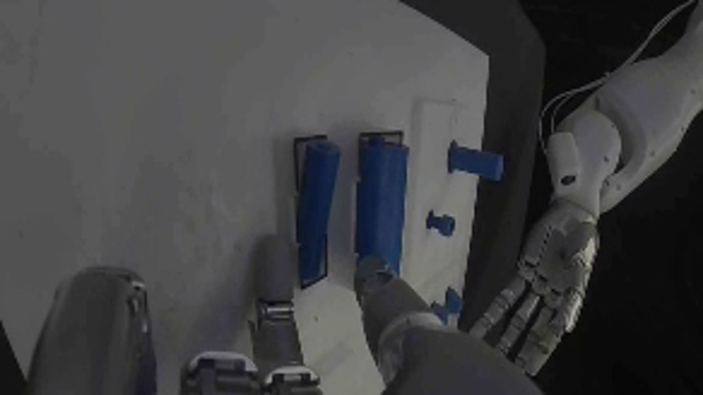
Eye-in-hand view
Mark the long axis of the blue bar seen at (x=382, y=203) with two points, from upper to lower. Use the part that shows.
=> (x=383, y=136) and (x=380, y=270)
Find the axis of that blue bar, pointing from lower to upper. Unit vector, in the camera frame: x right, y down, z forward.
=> [-0.01, -0.98, -0.22]
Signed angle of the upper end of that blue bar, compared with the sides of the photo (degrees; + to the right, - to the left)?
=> 1
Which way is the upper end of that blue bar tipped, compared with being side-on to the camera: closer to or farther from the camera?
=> Closer.
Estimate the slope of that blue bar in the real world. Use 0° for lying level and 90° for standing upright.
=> 0°.
